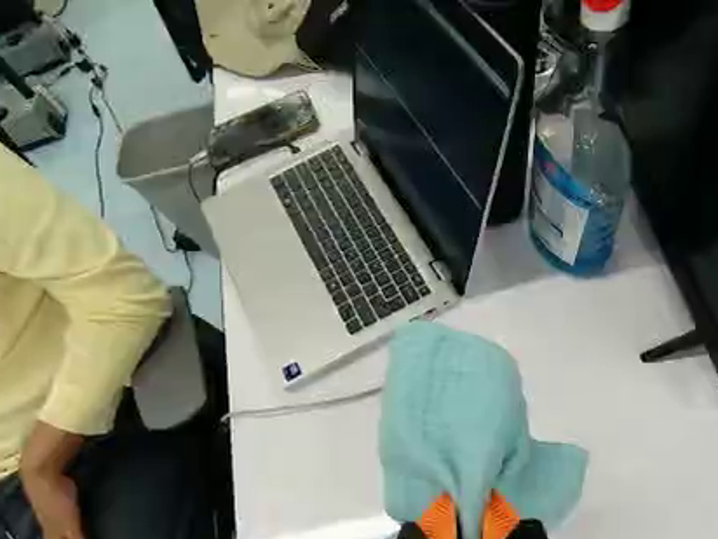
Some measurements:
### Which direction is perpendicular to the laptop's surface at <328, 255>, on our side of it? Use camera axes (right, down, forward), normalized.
[-0.30, -0.61, -0.73]

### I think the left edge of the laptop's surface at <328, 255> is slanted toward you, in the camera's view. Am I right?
Nope

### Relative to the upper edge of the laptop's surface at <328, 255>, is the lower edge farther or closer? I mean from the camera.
Closer

